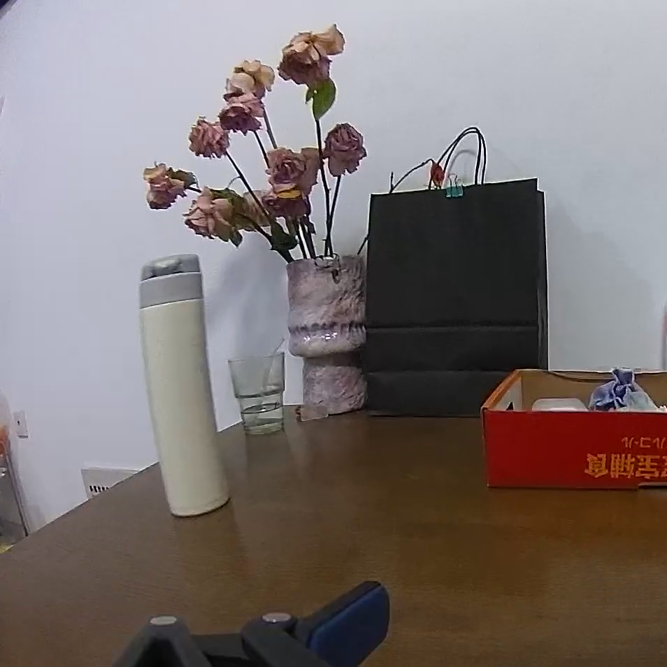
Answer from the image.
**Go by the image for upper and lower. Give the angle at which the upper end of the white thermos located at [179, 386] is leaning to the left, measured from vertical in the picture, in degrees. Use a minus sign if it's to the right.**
6

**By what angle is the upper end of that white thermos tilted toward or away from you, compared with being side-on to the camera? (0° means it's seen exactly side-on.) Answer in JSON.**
{"direction": "toward", "degrees": 8}

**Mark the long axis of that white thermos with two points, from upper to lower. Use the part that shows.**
[173, 256] and [201, 515]

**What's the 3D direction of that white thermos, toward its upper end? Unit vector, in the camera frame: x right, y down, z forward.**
x=-0.06, y=-1.00, z=-0.07

